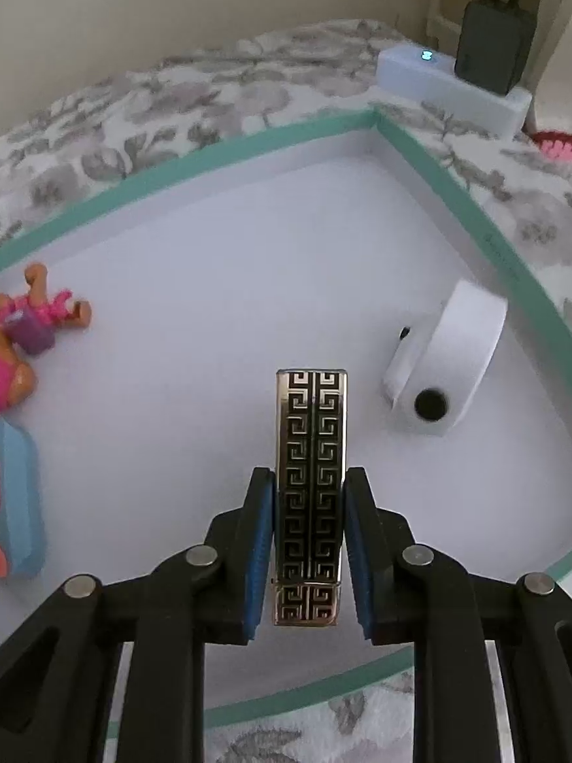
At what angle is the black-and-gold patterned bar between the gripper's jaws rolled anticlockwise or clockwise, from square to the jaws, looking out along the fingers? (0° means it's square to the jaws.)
2 degrees clockwise
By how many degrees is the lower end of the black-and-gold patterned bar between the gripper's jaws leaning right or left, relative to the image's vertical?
2 degrees left
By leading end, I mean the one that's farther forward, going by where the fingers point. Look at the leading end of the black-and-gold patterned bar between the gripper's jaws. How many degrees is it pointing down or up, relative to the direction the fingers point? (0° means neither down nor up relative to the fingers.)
67 degrees up
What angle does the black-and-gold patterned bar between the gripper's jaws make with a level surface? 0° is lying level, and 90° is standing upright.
15 degrees
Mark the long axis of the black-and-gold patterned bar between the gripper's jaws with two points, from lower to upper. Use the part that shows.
x=304, y=627 and x=313, y=368
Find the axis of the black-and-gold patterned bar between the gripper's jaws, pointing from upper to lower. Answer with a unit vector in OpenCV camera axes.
(-0.04, 0.99, -0.12)
